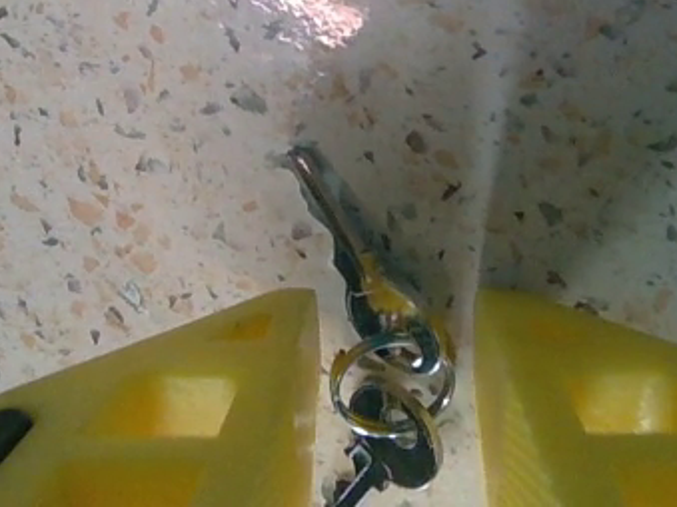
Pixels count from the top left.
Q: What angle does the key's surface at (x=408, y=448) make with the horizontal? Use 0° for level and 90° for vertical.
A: 5 degrees.
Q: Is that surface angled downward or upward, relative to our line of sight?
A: Downward.
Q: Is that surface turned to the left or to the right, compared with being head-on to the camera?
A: To the left.
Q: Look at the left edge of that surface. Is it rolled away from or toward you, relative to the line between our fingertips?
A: Away from me.
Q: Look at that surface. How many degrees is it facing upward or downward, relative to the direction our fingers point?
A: Upward by 9 degrees.
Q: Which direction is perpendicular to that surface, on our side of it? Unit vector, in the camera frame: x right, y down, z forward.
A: x=-0.42, y=0.50, z=-0.76
